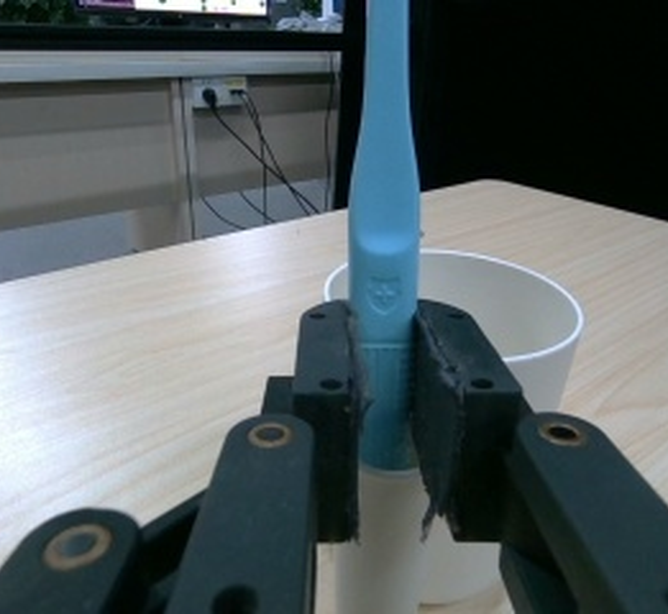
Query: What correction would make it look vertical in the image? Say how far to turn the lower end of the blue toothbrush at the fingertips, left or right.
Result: 0°
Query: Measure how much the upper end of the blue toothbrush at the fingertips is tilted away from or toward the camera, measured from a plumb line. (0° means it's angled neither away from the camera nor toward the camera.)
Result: away by 14°
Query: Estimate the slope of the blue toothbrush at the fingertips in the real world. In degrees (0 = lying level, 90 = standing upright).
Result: 75°
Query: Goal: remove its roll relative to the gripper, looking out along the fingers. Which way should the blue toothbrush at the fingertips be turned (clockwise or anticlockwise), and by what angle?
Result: turn it clockwise by 1°
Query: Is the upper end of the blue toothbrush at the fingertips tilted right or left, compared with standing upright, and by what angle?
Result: left by 4°
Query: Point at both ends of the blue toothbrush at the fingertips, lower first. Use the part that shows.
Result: <386, 469> and <384, 0>
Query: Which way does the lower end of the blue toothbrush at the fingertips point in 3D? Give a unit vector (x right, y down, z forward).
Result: x=0.02, y=0.98, z=0.21
